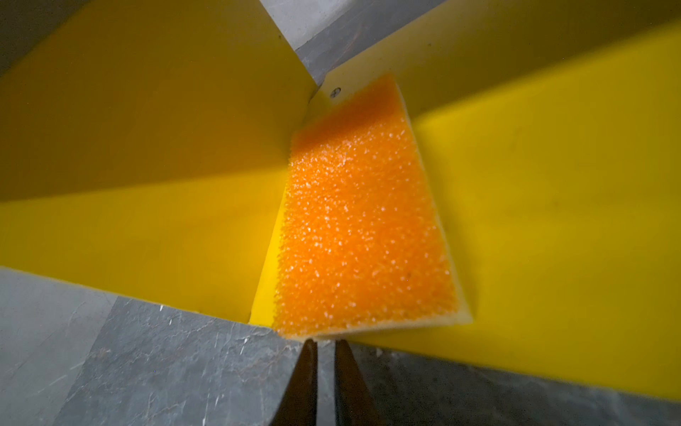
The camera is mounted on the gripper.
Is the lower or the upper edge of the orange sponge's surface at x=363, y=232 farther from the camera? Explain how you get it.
Normal (right, down, forward): (-0.49, -0.45, -0.75)
Result: upper
